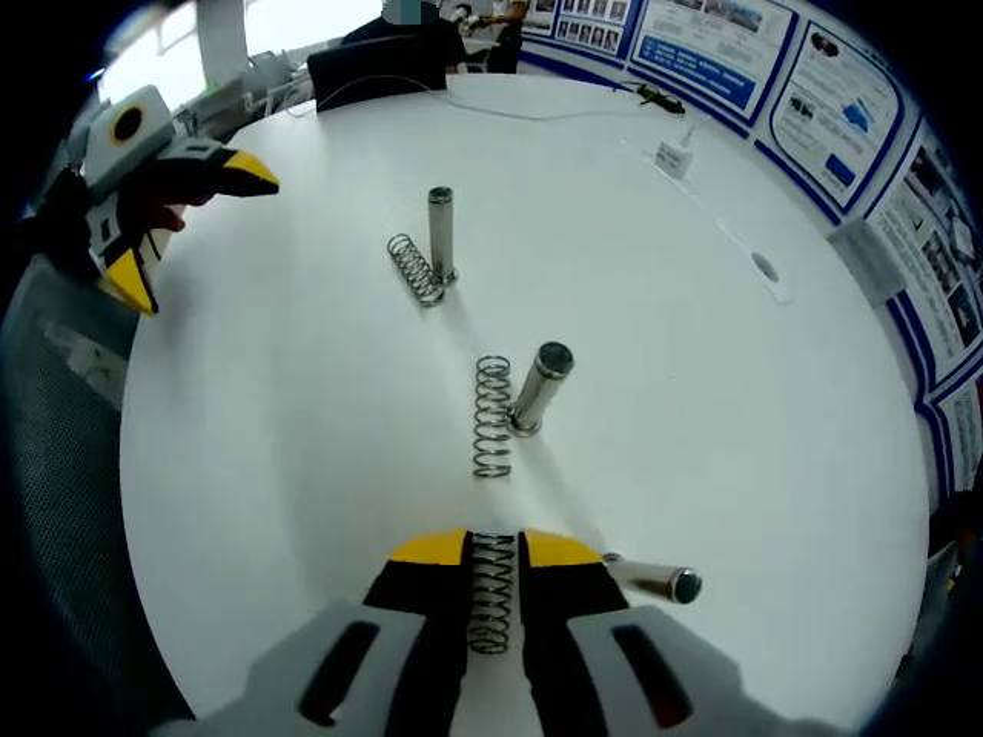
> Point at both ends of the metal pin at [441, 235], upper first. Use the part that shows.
[439, 186] and [444, 284]
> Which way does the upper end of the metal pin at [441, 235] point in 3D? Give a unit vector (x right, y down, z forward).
(0.07, -0.44, -0.90)
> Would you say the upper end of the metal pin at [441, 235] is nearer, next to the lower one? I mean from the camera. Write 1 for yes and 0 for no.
1
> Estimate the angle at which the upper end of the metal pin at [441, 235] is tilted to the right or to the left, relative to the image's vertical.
3 deg left
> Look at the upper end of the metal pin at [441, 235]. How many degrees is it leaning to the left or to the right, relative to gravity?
1 deg left
